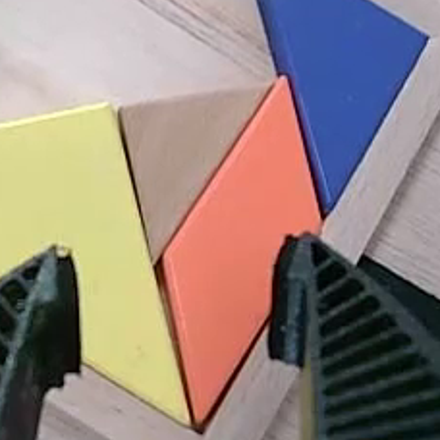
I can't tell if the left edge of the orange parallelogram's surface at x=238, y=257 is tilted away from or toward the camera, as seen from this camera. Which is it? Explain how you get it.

Normal (right, down, forward): (0.23, -0.12, -0.96)
Result: toward

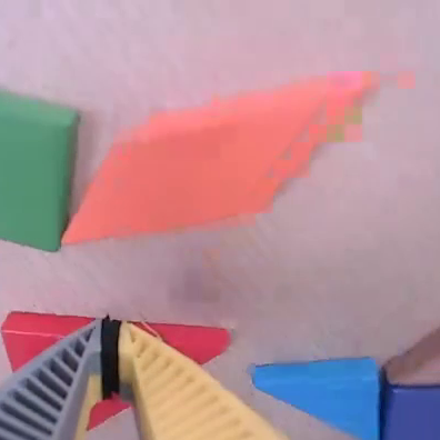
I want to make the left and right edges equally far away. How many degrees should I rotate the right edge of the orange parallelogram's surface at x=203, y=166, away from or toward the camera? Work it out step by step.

Normal (right, down, forward): (-0.04, 0.54, -0.84)
Result: turn it away from the camera by 4 deg

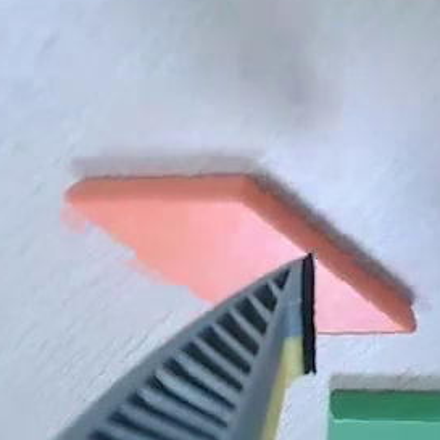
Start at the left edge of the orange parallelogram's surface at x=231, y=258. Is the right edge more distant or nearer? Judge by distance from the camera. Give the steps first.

Normal (right, down, forward): (-0.15, 0.54, -0.83)
Result: nearer

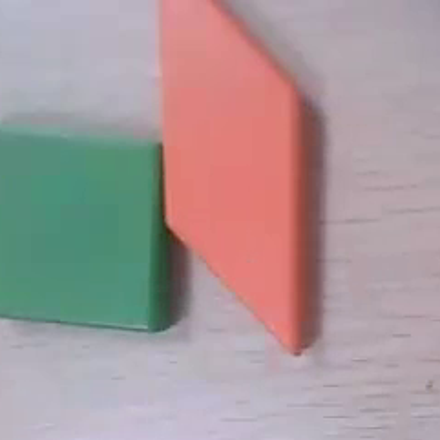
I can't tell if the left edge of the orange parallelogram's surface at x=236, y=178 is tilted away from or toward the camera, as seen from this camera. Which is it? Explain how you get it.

Normal (right, down, forward): (-0.36, 0.02, -0.93)
Result: away

